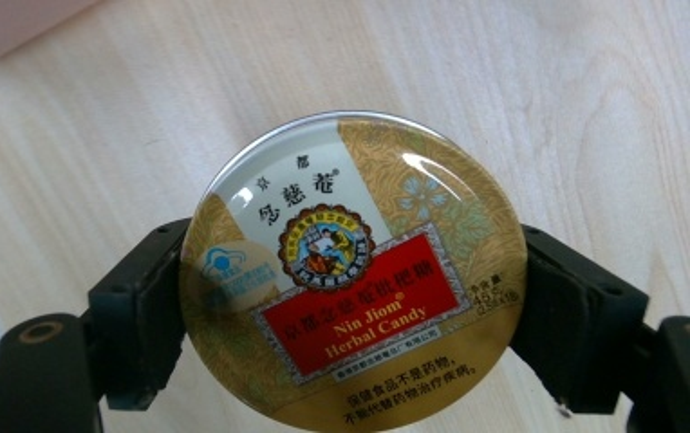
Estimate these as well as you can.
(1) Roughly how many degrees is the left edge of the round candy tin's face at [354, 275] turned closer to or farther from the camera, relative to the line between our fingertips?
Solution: 0 degrees
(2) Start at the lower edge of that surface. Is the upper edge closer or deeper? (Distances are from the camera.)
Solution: closer
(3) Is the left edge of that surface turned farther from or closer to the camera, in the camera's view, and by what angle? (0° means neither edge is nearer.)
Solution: closer to the camera by 7 degrees
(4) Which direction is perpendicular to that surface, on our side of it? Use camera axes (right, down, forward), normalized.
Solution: [0.09, 0.25, -0.96]
